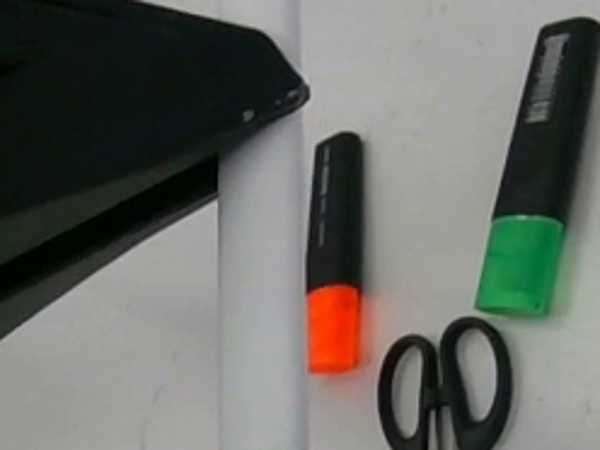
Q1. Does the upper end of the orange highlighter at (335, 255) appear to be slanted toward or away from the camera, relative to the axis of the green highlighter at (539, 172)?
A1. Away

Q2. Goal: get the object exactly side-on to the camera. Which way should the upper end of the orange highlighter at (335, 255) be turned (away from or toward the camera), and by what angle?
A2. Turn it 26° toward the camera

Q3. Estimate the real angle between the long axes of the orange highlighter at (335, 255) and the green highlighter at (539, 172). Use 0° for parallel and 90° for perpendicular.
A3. 16°

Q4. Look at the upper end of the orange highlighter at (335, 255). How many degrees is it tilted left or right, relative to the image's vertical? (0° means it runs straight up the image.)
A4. 1° right

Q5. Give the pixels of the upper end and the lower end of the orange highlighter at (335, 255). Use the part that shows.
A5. (337, 131) and (333, 374)

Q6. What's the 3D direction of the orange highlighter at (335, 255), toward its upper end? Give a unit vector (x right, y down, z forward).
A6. (0.02, -0.89, 0.45)

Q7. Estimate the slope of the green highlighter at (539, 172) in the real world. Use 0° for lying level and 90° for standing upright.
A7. 2°

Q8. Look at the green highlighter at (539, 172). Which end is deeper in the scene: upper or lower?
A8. Upper

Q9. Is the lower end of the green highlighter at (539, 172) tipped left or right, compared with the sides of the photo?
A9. Left

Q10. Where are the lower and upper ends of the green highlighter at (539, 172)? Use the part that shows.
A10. (509, 316) and (571, 16)

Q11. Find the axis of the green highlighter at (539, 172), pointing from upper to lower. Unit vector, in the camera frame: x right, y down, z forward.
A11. (-0.21, 0.94, -0.26)

